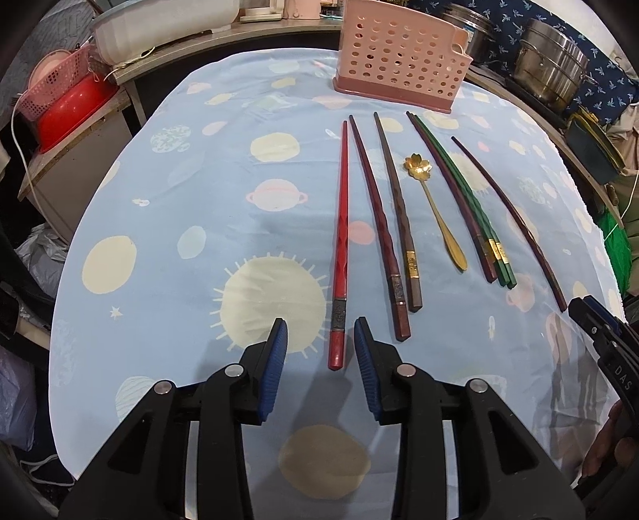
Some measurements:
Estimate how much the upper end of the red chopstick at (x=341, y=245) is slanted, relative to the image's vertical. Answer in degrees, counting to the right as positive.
2
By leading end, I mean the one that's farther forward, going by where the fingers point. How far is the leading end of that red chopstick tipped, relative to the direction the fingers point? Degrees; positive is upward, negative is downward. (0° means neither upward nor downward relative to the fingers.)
44
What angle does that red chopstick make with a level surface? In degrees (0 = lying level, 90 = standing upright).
1 degree
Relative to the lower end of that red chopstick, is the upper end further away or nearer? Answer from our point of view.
Further away
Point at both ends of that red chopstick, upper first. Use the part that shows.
(x=344, y=121) and (x=334, y=370)
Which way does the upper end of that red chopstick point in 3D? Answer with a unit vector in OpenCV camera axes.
(0.08, -0.86, 0.50)
